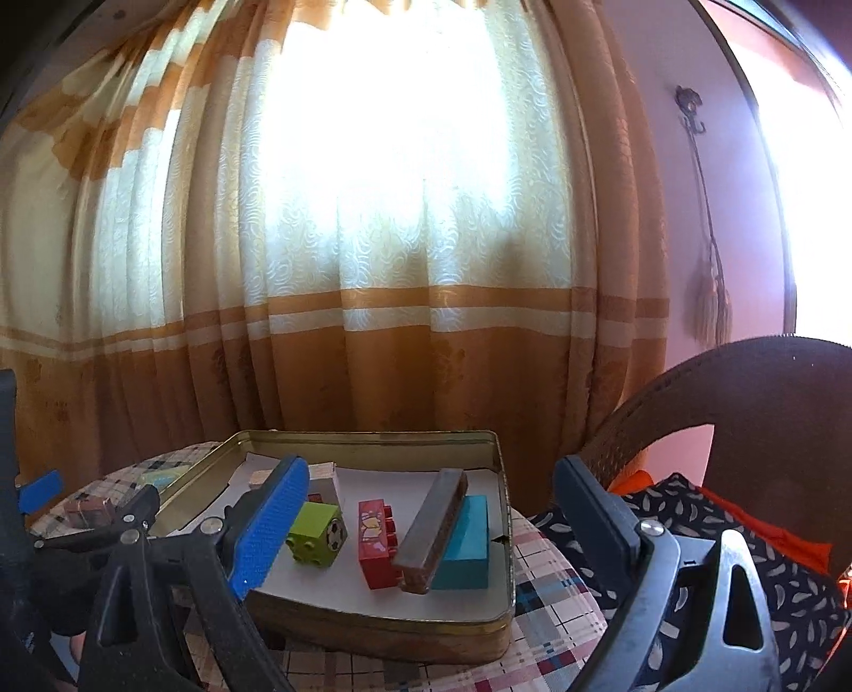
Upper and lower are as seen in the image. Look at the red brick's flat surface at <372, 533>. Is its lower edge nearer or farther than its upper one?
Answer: Nearer.
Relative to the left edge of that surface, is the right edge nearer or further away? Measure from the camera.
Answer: Nearer.
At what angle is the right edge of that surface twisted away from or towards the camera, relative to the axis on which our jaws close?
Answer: 6 deg towards.
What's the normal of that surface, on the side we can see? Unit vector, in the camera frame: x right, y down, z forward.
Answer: x=-0.10, y=-0.98, z=-0.19
